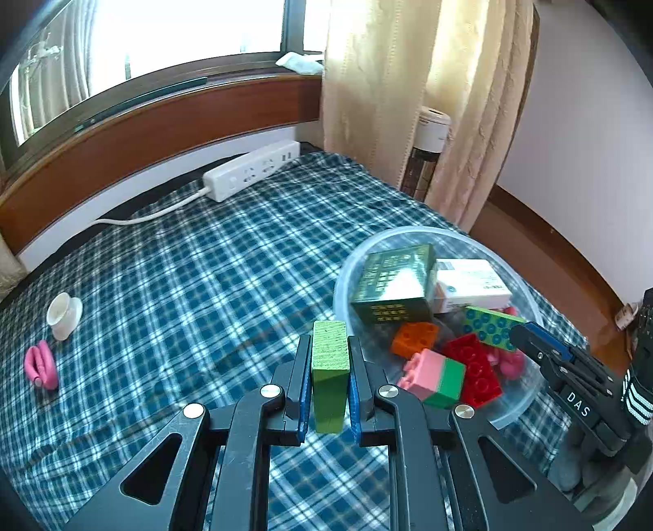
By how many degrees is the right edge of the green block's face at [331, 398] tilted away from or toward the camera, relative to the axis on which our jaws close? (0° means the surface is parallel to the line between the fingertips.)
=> toward by 2°
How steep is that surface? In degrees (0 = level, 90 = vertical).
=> 69°
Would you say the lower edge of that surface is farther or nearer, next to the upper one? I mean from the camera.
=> farther
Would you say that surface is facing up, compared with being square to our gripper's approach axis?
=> no
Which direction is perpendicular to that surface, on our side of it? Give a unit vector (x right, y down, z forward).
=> x=-0.02, y=0.44, z=-0.90
